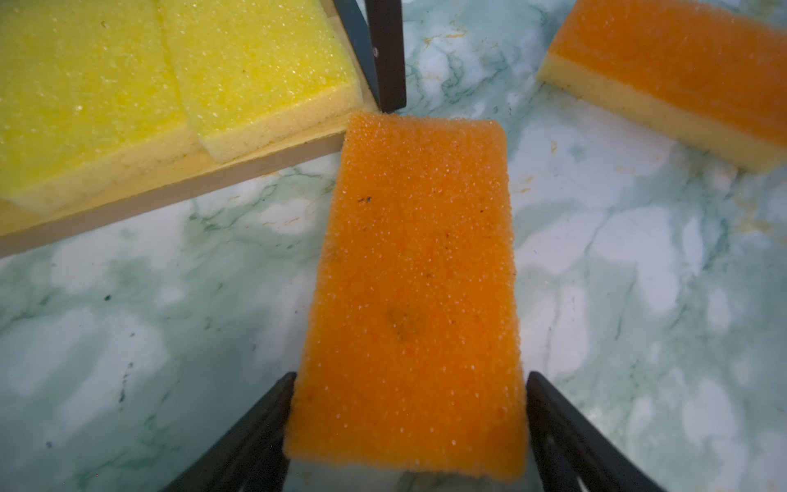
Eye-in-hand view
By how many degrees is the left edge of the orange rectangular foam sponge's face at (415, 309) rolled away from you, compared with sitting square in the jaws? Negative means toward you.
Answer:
-1
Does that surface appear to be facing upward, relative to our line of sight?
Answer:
Yep.
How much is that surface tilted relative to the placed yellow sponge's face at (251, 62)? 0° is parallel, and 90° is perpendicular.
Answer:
3 degrees.
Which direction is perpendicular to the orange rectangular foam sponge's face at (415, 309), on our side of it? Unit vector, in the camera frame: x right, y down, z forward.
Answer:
(-0.03, -0.37, -0.93)
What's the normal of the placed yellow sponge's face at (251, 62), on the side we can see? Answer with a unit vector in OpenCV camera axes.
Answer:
(-0.05, -0.32, -0.95)
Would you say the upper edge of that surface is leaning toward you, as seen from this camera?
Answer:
Nope.
